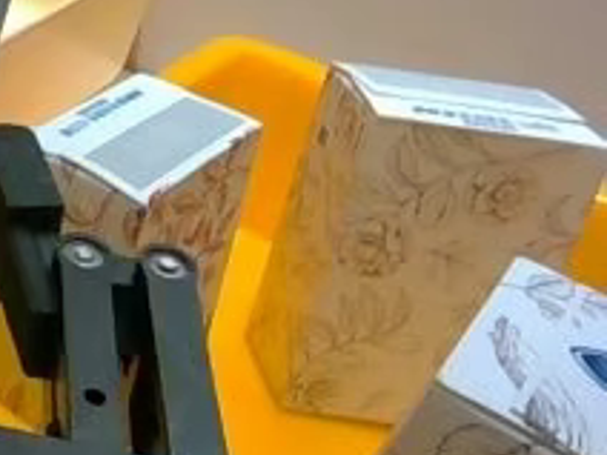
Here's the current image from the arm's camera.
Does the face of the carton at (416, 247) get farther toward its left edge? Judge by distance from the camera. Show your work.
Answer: Normal (right, down, forward): [0.26, 0.52, -0.81]
Result: no
